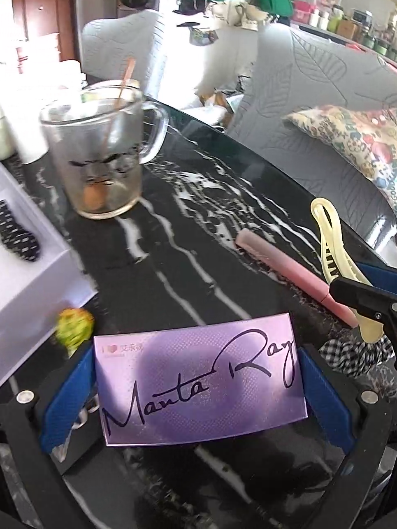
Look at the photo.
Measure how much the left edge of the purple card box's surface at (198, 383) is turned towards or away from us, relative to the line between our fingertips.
Towards by 1°.

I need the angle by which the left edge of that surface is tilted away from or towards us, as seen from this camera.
Towards by 3°.

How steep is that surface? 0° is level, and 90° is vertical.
11°.

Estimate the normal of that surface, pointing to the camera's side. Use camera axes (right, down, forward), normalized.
[0.05, -0.37, -0.93]

